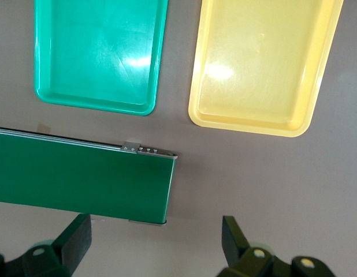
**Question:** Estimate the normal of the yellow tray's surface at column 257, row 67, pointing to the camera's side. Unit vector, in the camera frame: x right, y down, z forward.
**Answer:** x=0.02, y=0.23, z=-0.97

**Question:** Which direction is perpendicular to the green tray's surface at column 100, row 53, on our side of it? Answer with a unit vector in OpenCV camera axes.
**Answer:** x=0.03, y=0.22, z=-0.98

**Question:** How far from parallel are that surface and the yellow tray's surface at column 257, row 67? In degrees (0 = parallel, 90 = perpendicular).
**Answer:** 1 deg

